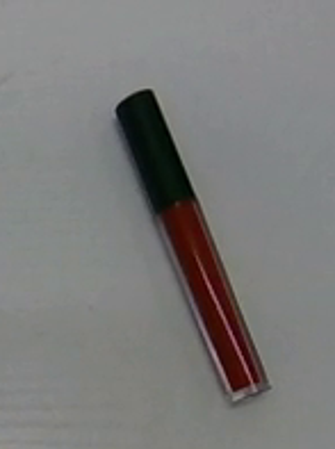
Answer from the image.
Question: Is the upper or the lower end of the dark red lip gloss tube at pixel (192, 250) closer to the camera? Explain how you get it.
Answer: Ends: lower (249, 397); upper (132, 95)
Axis, upper to lower (right, down, forward): [0.39, 0.89, -0.23]
Result: lower

